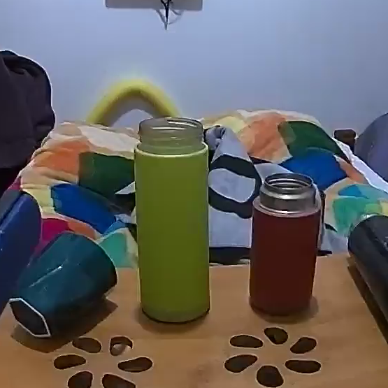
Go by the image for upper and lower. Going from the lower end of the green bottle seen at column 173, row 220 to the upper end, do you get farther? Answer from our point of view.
Nope.
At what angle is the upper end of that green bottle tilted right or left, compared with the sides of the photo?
1 degree left.
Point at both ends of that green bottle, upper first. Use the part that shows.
column 172, row 117 and column 176, row 322
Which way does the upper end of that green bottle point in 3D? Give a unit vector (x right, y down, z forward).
x=0.00, y=-0.95, z=-0.33
